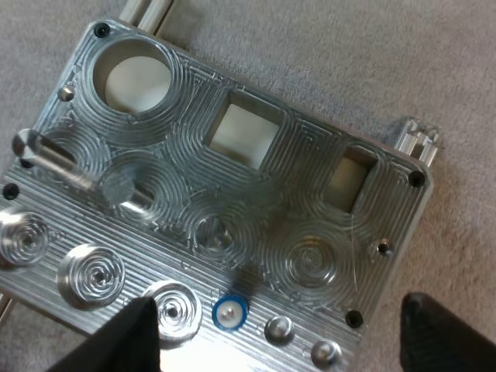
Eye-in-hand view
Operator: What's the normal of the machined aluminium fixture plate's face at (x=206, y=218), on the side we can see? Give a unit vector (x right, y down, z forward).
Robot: (-0.01, -0.15, -0.99)
